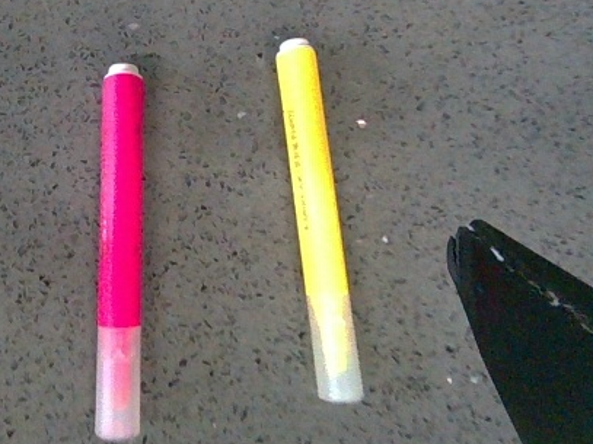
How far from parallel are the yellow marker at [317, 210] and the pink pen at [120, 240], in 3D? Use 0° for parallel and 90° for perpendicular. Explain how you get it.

Ends: lower [340, 402]; upper [295, 39]
Axis, upper to lower (right, down, forward): (0.10, 1.00, -0.02)
Other ends: upper [124, 64]; lower [117, 440]
Other axis, lower to upper: (-0.03, -1.00, 0.05)
Result: 4°

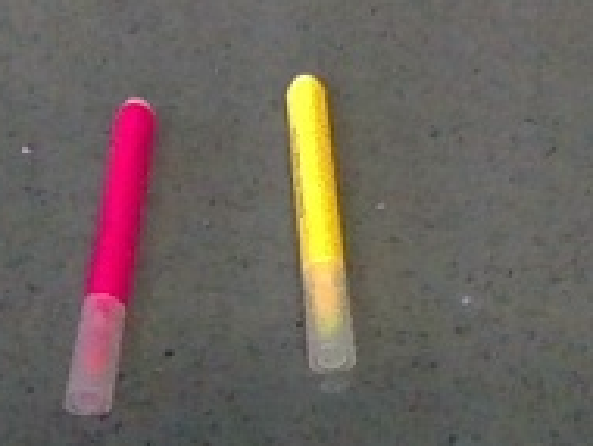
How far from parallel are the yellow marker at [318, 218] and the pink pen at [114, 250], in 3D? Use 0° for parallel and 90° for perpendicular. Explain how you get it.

Ends: upper [304, 76]; lower [332, 371]
Axis, lower to upper (right, down, forward): (-0.07, -0.76, 0.64)
Other ends: upper [140, 98]; lower [86, 414]
Other axis, lower to upper: (0.01, -0.77, 0.64)
Result: 4°

